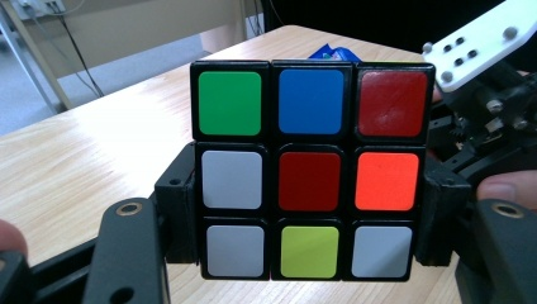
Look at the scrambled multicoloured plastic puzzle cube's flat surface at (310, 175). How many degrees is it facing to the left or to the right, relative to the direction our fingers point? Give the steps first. Normal (right, down, forward): [-0.06, 0.19, -0.98]
Fingers: [0.00, -0.30, 0.95]
Result: 3 deg to the left
